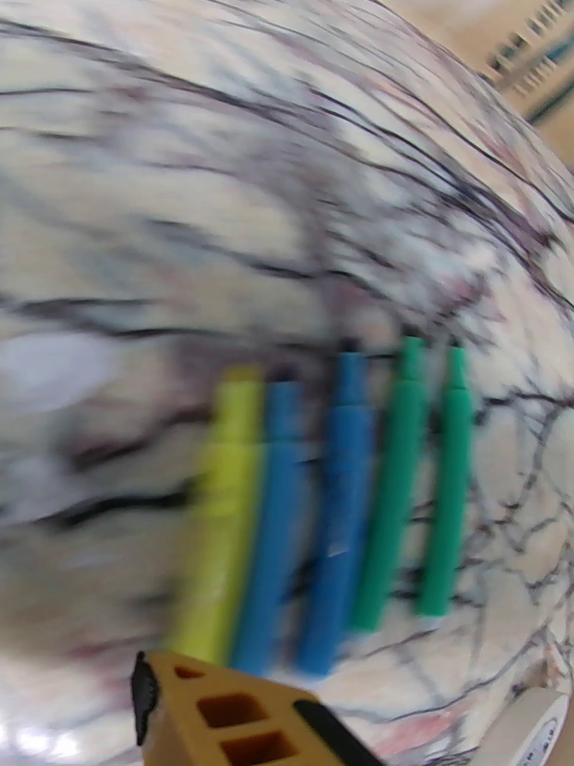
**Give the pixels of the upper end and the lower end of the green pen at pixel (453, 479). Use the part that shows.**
(454, 339) and (430, 616)

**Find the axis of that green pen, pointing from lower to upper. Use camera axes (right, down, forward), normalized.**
[0.09, -0.95, 0.30]

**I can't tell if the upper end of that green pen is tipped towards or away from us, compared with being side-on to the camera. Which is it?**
away

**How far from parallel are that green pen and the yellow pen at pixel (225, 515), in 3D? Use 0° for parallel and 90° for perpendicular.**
3°

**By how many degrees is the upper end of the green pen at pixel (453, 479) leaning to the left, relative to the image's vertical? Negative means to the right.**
-5

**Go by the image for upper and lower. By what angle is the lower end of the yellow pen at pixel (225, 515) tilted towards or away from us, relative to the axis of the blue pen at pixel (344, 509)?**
away by 1°

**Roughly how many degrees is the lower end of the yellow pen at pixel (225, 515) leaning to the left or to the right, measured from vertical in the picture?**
left by 8°

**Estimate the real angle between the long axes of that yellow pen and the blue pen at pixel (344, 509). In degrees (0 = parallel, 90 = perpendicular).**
1°

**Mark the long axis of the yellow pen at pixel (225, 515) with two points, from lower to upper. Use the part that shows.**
(197, 661) and (240, 365)

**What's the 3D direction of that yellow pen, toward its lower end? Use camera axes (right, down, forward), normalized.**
[-0.05, 0.96, -0.28]

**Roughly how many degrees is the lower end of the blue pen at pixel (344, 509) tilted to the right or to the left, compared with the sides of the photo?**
left by 7°

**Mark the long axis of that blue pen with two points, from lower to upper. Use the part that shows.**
(312, 674) and (351, 339)

